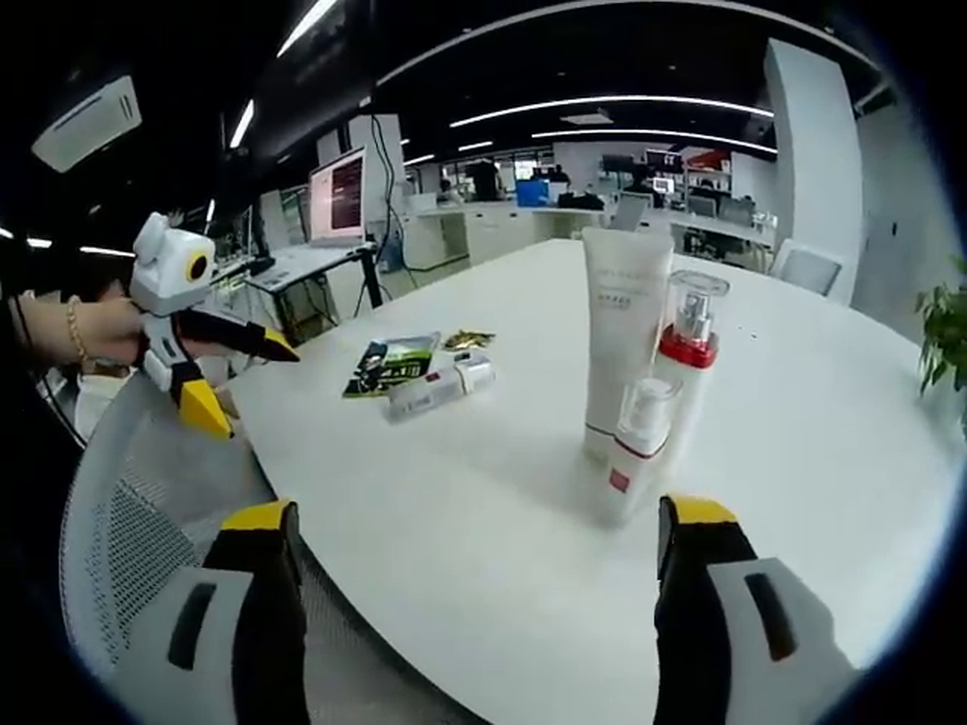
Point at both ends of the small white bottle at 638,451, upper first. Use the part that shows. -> 652,377 and 617,523
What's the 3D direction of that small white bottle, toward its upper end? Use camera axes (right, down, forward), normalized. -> (-0.10, -0.90, -0.42)
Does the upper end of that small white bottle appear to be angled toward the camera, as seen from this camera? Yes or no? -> yes
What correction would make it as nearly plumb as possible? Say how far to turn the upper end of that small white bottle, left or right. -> turn it right by 3 degrees
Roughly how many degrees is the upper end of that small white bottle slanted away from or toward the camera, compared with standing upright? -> away from the camera by 5 degrees
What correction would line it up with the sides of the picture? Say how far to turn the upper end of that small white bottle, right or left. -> turn it left by 14 degrees
